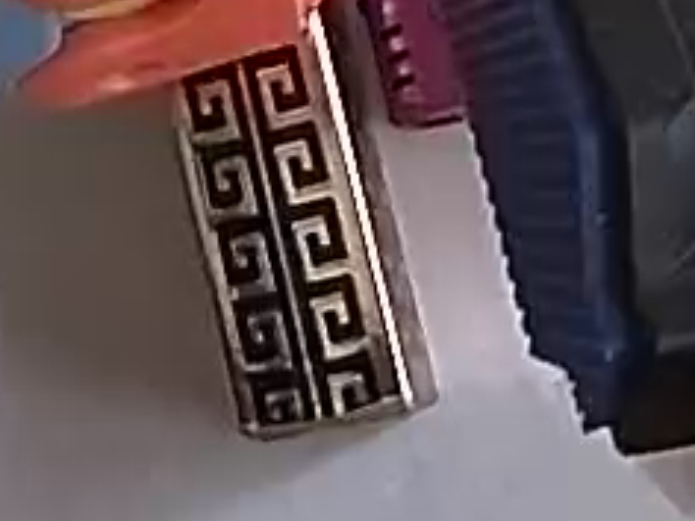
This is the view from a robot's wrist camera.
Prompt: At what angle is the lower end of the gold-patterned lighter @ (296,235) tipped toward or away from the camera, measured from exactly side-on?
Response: 2° away

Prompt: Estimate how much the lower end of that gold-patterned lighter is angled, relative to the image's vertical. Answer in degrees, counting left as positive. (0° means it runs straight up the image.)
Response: -15

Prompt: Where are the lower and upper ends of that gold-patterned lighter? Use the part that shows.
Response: (348,433) and (244,35)

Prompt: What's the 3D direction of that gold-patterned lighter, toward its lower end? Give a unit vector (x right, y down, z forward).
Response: x=0.26, y=0.97, z=0.05

